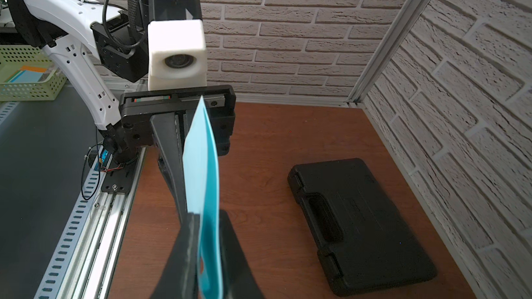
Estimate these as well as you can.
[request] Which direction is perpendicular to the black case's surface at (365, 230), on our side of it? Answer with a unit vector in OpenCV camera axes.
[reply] x=0.20, y=-0.57, z=-0.80
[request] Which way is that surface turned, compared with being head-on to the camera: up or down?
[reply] Up
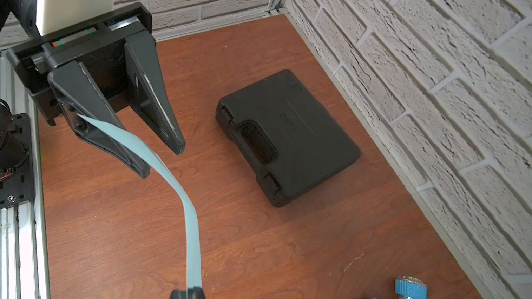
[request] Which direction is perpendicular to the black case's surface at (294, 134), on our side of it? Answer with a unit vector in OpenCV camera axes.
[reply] x=0.29, y=-0.47, z=-0.83
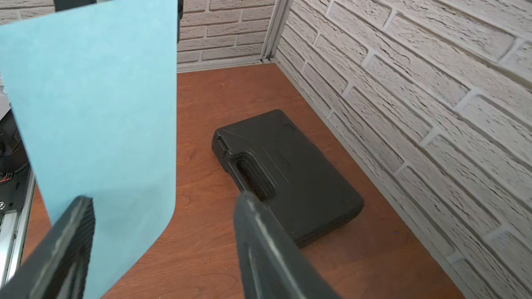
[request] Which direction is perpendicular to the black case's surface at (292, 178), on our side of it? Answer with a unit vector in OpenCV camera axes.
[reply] x=0.26, y=-0.60, z=-0.76
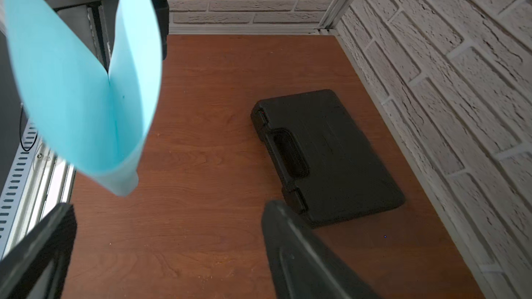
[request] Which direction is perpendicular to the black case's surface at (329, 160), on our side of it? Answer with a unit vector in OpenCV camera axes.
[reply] x=0.30, y=-0.40, z=-0.87
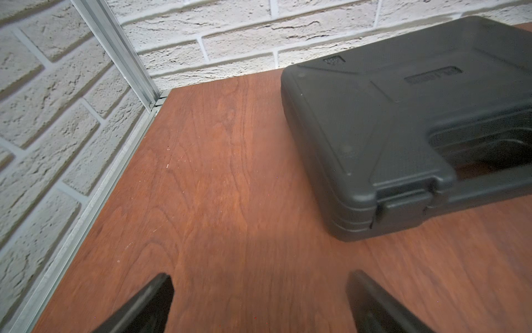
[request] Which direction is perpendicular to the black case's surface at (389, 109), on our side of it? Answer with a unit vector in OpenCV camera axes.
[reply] x=-0.18, y=-0.62, z=-0.76
